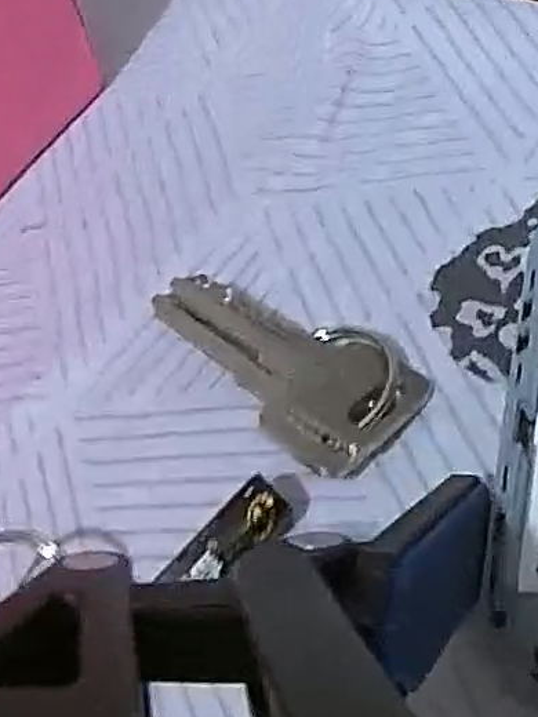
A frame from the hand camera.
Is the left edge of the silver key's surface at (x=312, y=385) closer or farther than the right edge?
Farther.
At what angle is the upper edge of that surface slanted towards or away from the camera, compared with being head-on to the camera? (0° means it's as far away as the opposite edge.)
39° away.
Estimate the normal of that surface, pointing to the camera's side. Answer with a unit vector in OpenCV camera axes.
x=-0.33, y=-0.62, z=-0.71
